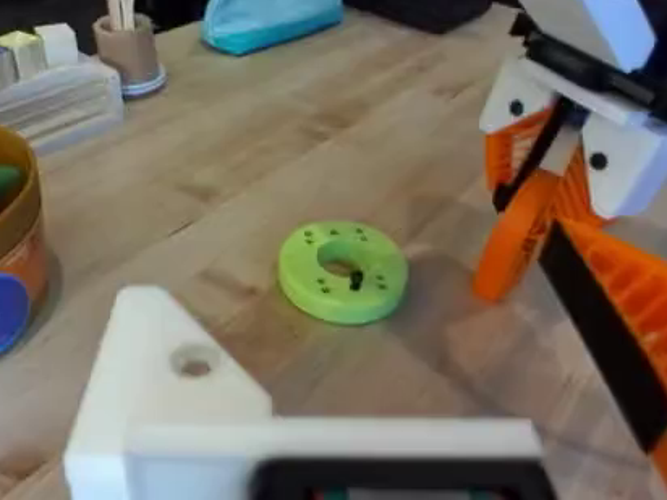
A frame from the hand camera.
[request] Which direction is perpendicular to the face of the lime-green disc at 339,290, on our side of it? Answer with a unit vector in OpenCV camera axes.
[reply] (0.13, -0.74, -0.66)
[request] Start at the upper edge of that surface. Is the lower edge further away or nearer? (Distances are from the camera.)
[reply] nearer
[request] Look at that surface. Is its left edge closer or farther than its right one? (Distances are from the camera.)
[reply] closer
